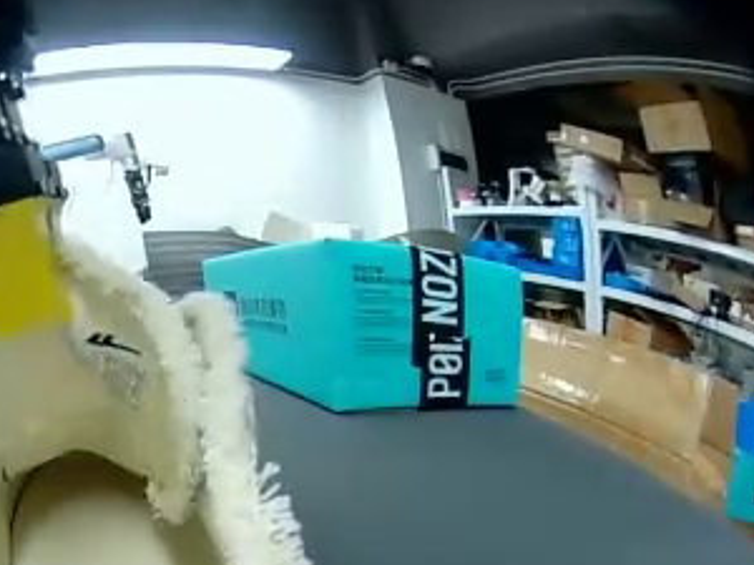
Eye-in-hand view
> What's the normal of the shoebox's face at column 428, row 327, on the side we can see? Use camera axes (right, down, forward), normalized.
x=0.56, y=0.02, z=-0.83
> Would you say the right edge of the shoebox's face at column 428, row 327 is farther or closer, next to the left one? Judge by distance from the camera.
Farther.
